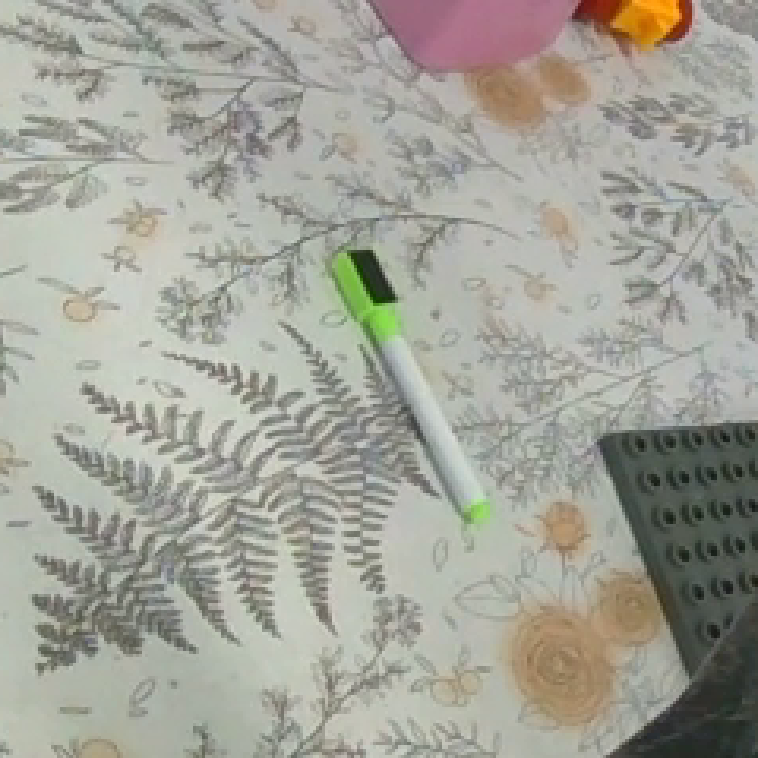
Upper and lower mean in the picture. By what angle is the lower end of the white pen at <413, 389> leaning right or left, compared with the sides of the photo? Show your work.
Ends: lower <480, 521>; upper <344, 252>
Result: 27 degrees right.
